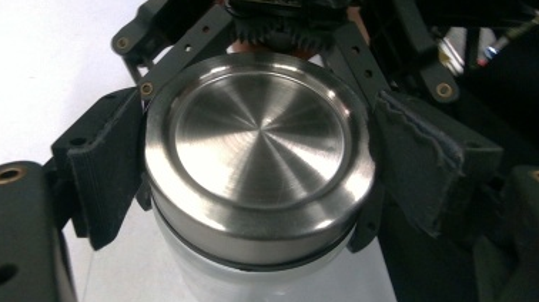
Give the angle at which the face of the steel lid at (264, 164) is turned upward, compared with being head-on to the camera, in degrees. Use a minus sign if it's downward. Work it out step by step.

Normal (right, down, forward): [0.11, -0.50, -0.86]
Result: 28

